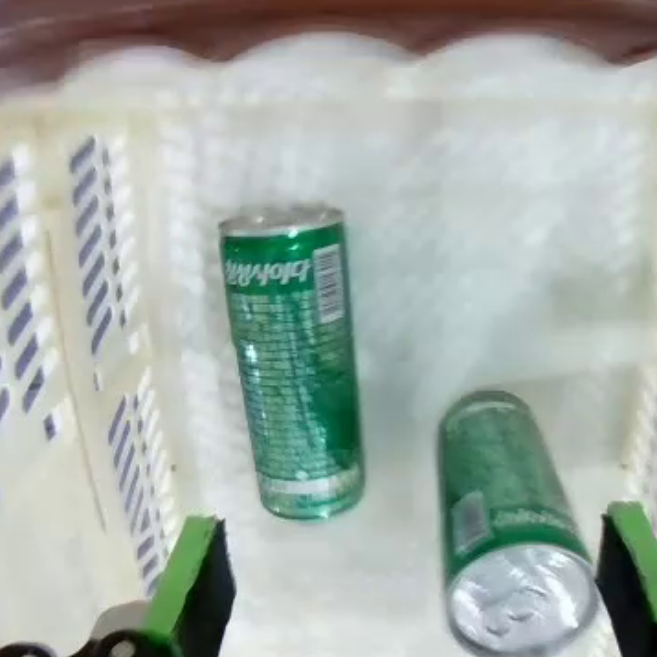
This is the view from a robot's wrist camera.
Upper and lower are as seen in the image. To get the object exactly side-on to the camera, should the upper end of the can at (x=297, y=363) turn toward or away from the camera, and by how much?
turn it 24° away from the camera
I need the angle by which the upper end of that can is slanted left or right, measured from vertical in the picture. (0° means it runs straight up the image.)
8° left
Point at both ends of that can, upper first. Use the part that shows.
(x=276, y=206) and (x=321, y=518)
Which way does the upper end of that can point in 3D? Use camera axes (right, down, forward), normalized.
[-0.11, -0.93, -0.34]
